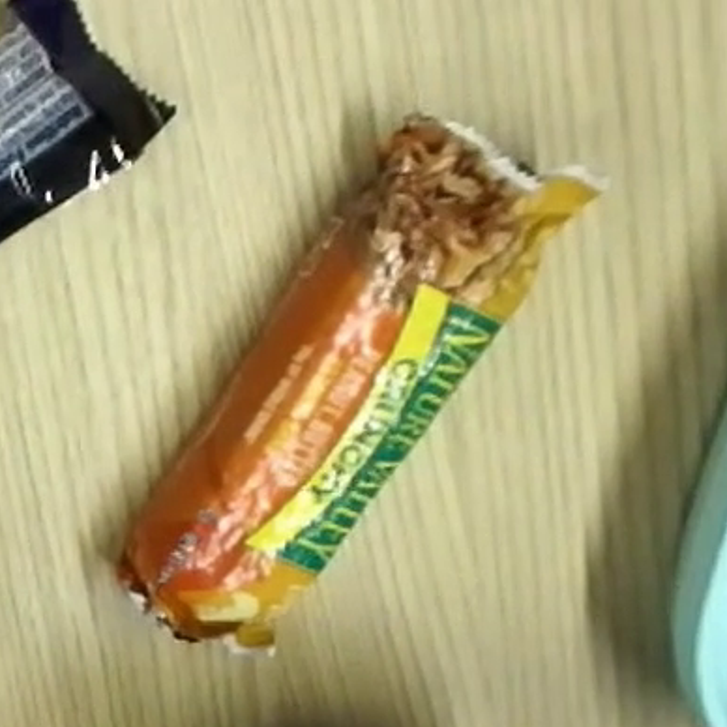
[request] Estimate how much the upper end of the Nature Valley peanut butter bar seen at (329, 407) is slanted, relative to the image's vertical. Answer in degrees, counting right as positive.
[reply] 36
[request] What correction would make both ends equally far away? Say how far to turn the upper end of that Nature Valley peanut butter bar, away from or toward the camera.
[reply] turn it toward the camera by 2 deg
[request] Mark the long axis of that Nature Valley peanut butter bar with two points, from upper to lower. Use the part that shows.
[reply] (516, 146) and (169, 630)
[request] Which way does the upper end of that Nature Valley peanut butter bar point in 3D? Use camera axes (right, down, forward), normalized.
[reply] [0.51, -0.86, 0.07]
